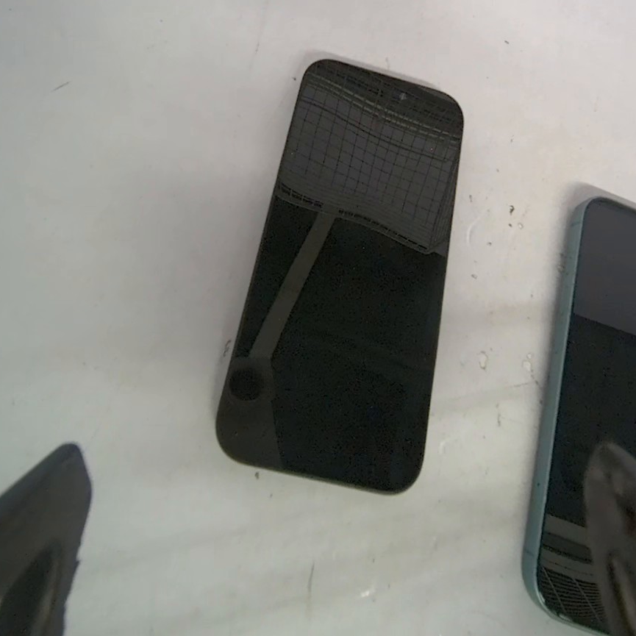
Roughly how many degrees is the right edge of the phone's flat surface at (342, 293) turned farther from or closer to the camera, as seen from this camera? farther from the camera by 12 degrees
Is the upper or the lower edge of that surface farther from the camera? the upper edge
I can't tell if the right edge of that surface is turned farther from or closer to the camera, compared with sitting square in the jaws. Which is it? farther from the camera
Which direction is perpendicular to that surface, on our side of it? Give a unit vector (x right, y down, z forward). [0.16, -0.11, -0.98]
